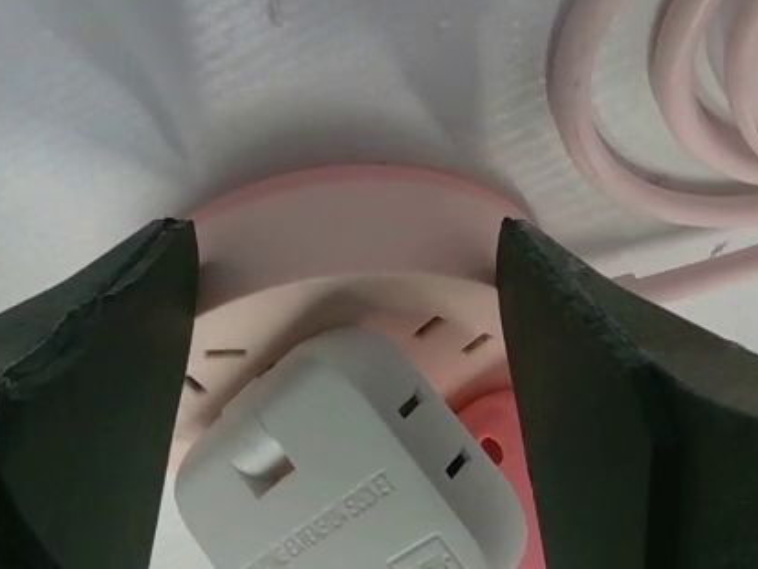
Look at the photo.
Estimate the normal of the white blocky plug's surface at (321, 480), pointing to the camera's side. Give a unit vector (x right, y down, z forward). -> (-0.19, 0.21, -0.96)
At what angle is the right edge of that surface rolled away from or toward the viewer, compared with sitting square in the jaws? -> 13 degrees toward
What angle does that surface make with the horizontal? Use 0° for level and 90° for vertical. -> 45 degrees
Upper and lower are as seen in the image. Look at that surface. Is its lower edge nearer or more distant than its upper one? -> more distant
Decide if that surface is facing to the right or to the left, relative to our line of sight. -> left
